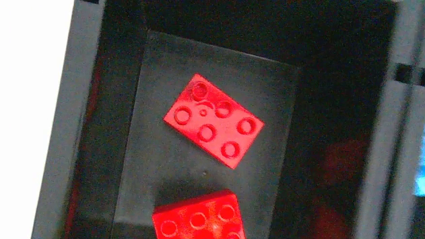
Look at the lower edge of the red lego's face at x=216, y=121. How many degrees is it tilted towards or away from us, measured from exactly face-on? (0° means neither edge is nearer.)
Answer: towards by 5 degrees
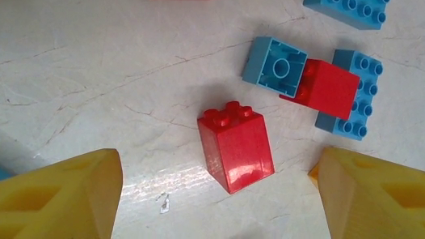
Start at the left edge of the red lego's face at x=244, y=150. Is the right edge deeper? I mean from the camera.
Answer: yes
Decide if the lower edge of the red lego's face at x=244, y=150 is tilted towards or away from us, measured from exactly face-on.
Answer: away
